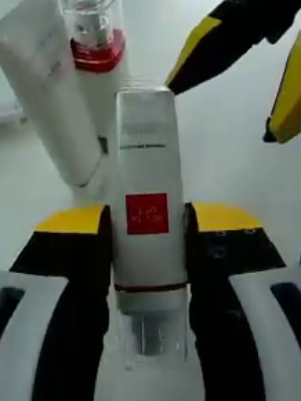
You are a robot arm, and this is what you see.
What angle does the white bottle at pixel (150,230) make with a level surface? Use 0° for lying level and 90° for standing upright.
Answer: 25°.
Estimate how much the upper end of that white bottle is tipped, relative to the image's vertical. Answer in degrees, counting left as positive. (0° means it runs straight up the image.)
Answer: 2
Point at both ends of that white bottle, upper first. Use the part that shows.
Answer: (146,87) and (153,367)
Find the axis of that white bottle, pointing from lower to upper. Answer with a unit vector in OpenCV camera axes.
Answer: x=-0.03, y=-1.00, z=-0.03
